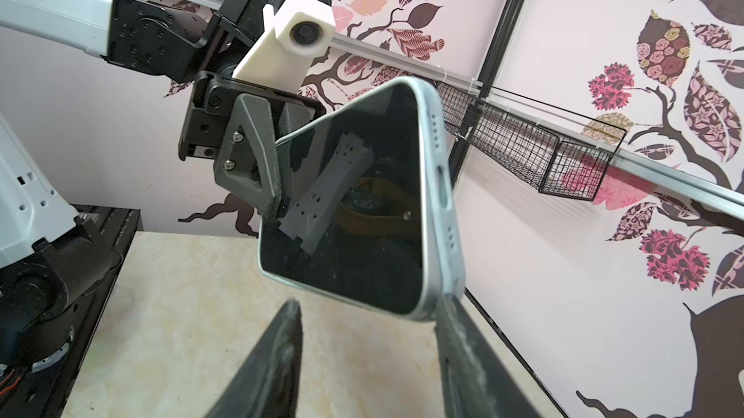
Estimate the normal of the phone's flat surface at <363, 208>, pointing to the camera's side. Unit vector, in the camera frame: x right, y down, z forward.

(-0.82, -0.06, -0.57)

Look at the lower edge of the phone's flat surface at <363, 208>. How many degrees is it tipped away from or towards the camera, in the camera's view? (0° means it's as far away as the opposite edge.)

6 degrees towards the camera

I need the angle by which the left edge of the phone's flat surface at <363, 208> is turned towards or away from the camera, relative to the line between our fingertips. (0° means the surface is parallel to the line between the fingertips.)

55 degrees away from the camera

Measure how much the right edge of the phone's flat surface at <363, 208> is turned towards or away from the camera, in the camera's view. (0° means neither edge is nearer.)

56 degrees towards the camera

